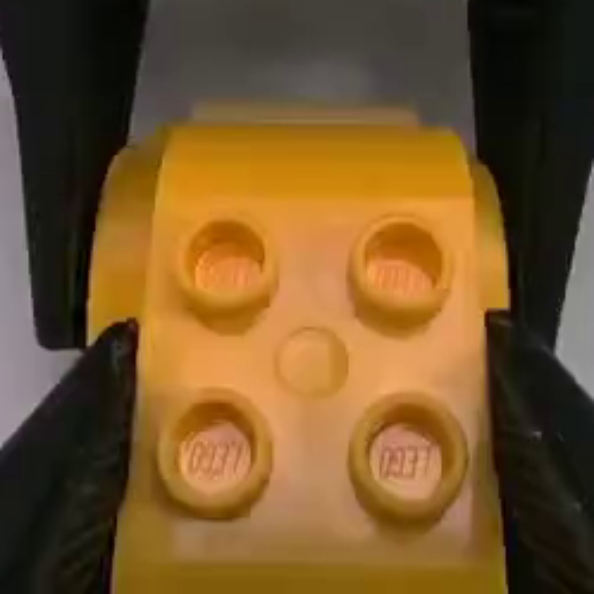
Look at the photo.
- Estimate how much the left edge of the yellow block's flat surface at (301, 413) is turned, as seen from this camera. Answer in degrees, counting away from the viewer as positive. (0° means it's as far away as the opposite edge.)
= -1
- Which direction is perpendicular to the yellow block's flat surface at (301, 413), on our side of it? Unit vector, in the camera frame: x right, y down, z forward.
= (0.02, -0.23, -0.97)
